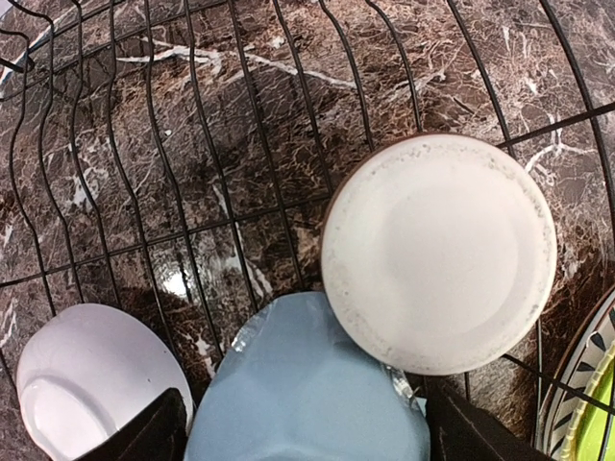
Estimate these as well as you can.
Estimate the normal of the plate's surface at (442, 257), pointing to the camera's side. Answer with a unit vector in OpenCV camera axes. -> [-0.22, 0.06, -0.97]
